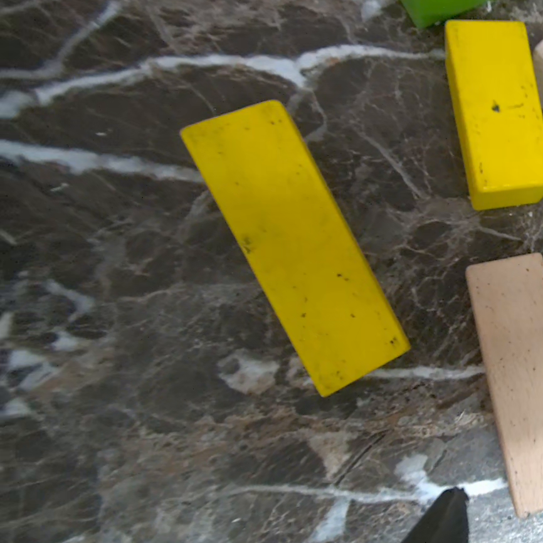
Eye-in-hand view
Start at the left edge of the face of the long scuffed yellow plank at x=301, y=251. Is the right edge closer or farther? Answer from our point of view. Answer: Closer
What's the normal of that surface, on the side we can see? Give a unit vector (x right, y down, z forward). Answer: [-0.31, -0.09, -0.95]
